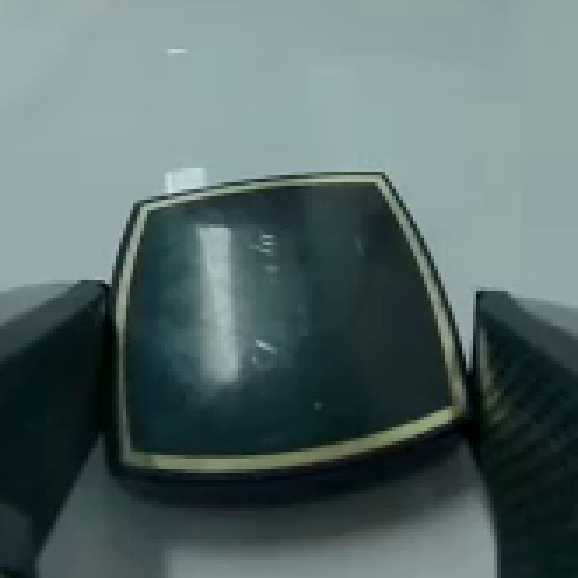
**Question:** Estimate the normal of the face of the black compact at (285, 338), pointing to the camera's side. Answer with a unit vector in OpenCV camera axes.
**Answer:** [-0.03, -0.50, -0.86]

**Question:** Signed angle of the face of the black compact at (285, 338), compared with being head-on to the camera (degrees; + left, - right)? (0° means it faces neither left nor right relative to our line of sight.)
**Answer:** 2

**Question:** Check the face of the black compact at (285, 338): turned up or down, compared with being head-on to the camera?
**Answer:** up

